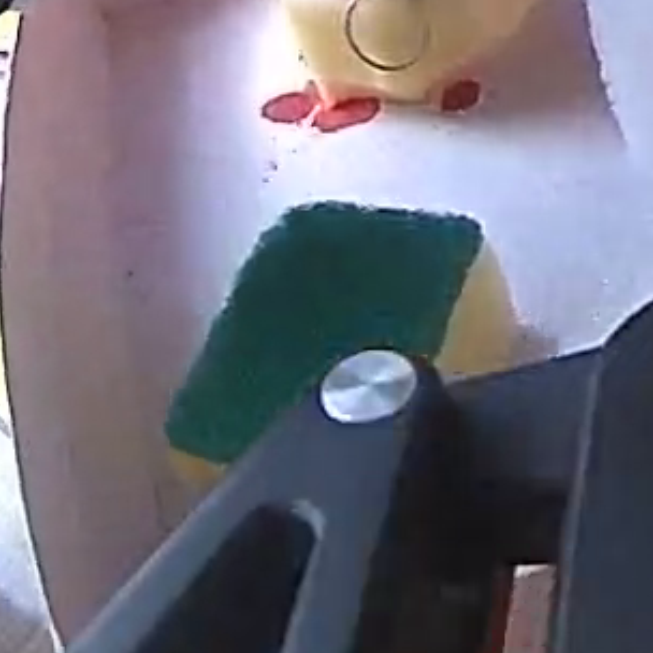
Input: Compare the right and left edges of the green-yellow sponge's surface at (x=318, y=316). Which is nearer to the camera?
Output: the right edge
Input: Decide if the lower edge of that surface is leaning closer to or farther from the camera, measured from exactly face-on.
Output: closer to the camera
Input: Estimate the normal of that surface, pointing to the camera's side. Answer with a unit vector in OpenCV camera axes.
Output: x=-0.32, y=-0.67, z=-0.67
